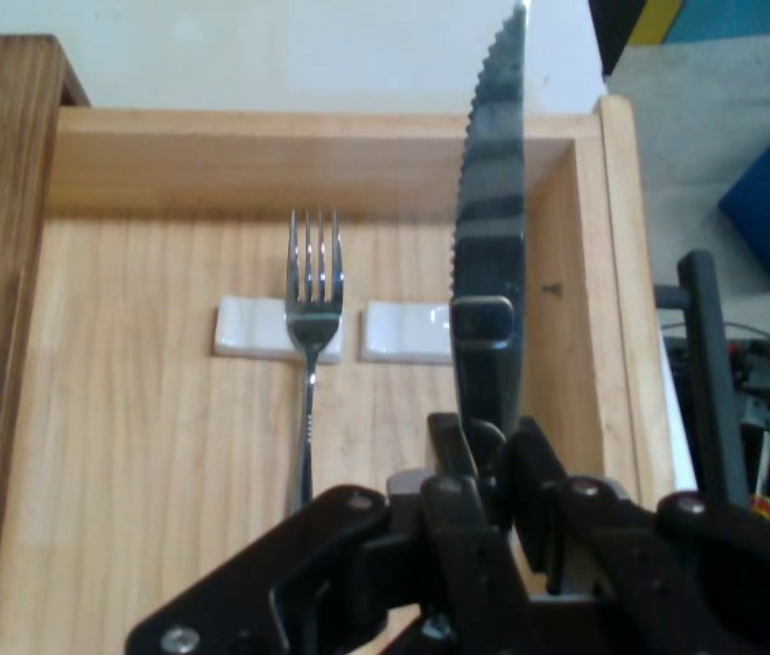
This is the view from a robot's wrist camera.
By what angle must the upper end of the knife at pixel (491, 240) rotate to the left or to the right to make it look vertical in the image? Turn it to the left by 3°
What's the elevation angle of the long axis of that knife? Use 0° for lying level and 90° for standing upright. 23°
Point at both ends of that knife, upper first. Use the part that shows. (504, 2) and (480, 462)
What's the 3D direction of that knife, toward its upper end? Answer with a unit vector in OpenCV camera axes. x=0.04, y=-1.00, z=-0.06
